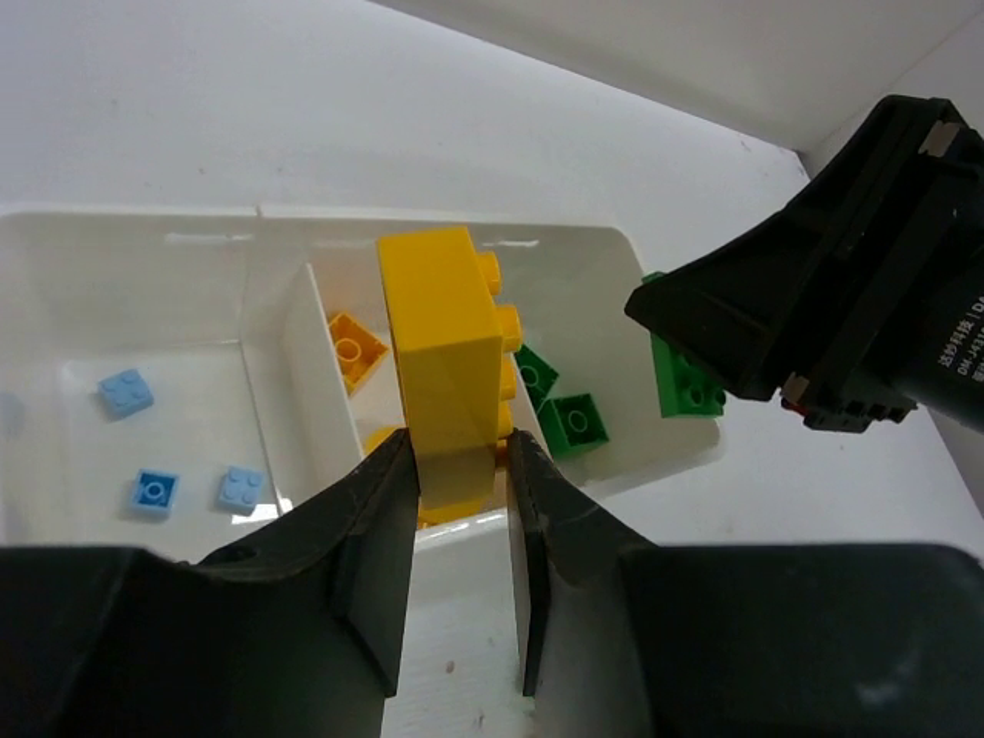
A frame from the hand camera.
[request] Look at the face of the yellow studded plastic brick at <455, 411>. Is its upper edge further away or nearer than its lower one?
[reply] Nearer.
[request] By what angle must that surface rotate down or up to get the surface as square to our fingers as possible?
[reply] Turn it 4 deg up.
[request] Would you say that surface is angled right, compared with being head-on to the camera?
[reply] Yep.
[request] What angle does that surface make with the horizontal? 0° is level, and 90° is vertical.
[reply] 80 deg.
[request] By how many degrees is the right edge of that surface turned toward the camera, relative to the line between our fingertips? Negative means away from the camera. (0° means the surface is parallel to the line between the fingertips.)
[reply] -10
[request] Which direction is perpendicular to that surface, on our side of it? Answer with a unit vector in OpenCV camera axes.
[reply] (0.17, 0.80, -0.58)
